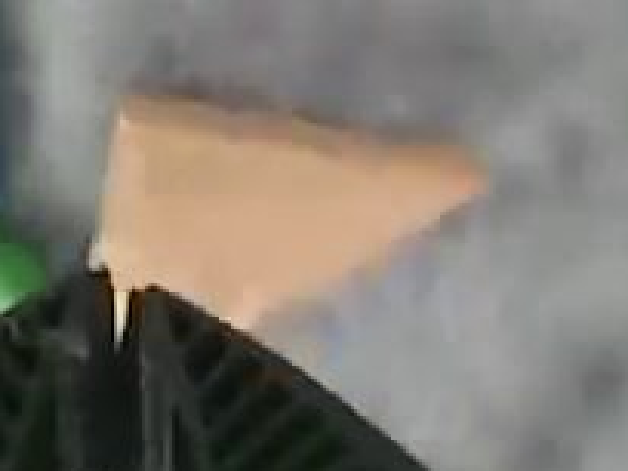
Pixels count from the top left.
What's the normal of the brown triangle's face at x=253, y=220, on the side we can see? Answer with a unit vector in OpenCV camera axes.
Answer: (0.03, 0.49, -0.87)
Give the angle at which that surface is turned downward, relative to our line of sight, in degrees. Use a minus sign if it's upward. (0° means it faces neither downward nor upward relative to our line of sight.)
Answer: 29
